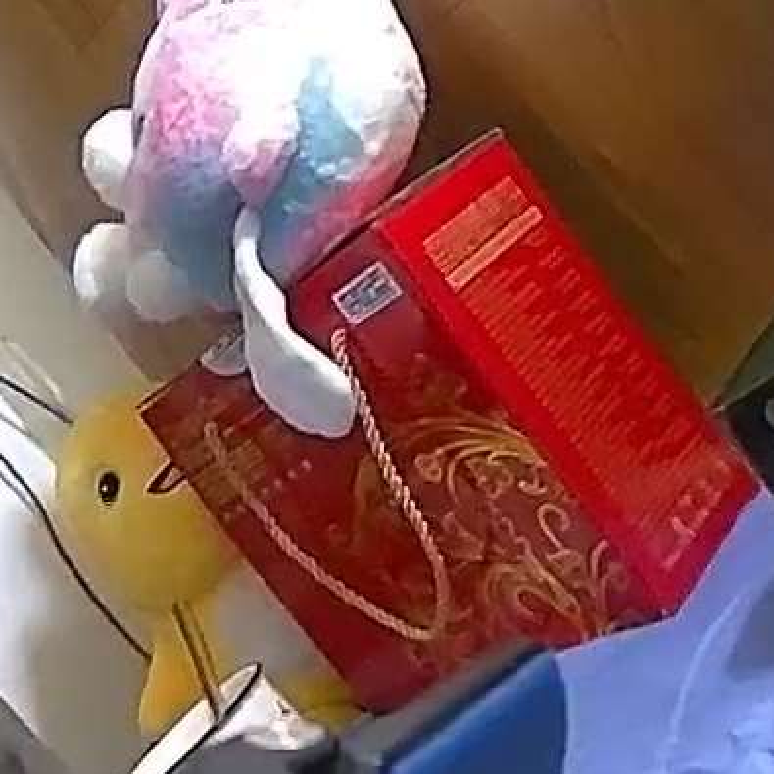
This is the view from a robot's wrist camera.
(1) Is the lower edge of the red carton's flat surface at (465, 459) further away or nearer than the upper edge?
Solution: further away
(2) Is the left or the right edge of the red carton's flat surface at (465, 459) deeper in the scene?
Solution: the left edge
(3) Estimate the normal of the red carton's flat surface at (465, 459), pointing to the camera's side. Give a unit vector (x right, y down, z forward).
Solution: (-0.55, 0.46, -0.69)
